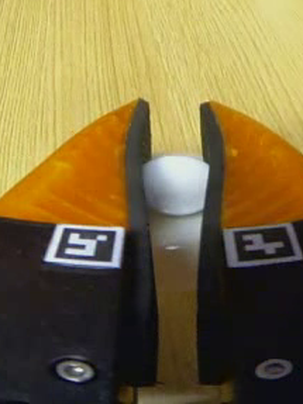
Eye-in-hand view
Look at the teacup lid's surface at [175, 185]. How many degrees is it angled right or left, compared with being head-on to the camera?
left by 1°
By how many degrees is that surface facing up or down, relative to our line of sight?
up by 34°
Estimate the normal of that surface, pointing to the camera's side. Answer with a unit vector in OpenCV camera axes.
[-0.05, -0.52, -0.85]
